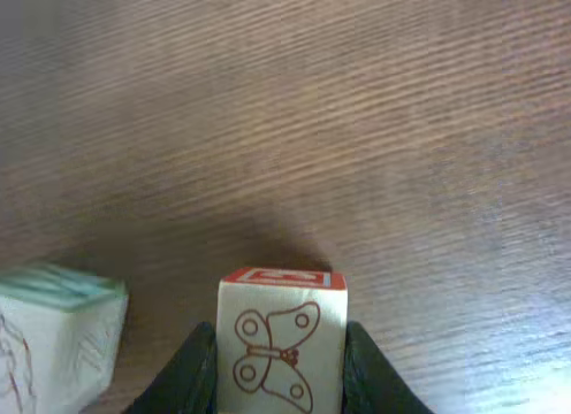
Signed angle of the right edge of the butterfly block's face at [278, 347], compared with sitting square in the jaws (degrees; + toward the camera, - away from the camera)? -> 4
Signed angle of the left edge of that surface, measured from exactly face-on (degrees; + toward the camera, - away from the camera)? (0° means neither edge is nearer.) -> -4
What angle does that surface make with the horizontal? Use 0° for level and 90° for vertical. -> 3°.
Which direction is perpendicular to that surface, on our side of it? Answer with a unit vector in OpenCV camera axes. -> (-0.05, -0.09, -0.99)
